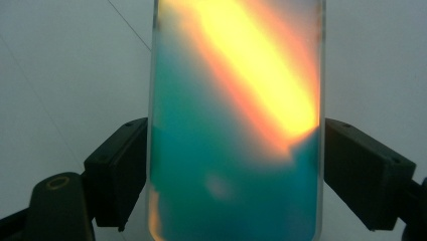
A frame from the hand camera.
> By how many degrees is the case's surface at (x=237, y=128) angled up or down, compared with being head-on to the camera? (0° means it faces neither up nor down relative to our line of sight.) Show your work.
Normal (right, down, forward): (0.00, -0.05, -1.00)
Result: up by 1 deg
